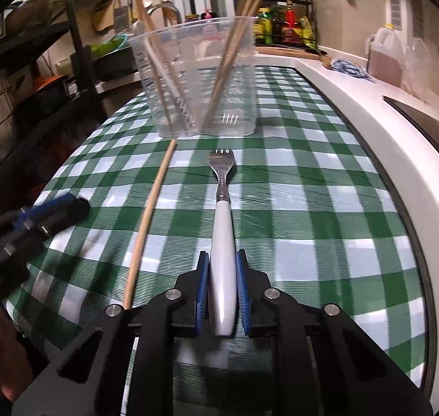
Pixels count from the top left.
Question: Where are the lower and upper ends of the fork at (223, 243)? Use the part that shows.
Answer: (223, 335) and (222, 149)

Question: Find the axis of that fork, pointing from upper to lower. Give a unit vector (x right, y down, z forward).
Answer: [-0.01, 0.72, -0.69]

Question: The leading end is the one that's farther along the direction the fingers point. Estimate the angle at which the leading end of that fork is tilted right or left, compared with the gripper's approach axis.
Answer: 0 deg

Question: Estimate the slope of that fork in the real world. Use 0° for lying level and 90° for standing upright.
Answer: 4 deg

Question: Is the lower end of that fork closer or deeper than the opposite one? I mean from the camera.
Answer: closer

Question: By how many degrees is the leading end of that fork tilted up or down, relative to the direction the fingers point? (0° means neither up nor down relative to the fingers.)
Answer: up by 32 deg

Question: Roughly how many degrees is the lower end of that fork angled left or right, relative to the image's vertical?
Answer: 0 deg

